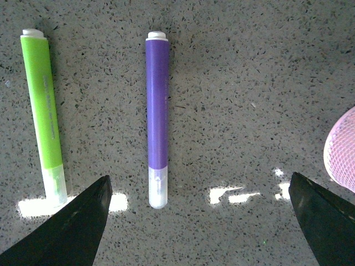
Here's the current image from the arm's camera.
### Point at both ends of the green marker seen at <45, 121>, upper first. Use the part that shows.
<31, 28> and <57, 205>

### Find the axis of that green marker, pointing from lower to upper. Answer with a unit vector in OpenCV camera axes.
[0.01, -0.97, -0.25]

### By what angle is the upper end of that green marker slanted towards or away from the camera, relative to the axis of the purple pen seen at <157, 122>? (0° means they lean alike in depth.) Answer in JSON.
{"direction": "away", "degrees": 1}

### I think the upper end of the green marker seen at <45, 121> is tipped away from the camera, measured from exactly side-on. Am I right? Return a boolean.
false

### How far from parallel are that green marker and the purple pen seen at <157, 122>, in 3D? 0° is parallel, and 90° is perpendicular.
1°

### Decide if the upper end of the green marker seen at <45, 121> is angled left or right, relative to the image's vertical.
left

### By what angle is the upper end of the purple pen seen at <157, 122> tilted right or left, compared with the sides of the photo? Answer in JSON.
{"direction": "none", "degrees": 0}

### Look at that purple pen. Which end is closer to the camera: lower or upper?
upper

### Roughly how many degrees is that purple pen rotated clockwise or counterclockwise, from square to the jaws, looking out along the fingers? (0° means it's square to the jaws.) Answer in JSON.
{"direction": "counterclockwise", "degrees": 1}

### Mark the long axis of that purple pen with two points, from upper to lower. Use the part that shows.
<157, 31> and <158, 208>

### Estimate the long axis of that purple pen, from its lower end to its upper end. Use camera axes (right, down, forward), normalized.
[0.02, -0.97, -0.26]

